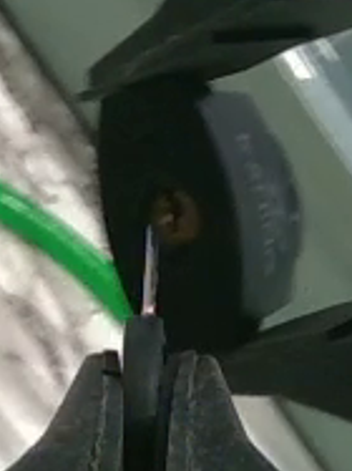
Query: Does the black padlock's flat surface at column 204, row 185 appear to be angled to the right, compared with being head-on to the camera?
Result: No.
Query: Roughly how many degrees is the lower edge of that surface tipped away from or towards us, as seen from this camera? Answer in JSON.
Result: {"direction": "away", "degrees": 4}
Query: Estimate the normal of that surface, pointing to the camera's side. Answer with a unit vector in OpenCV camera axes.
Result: (-0.48, 0.11, -0.87)
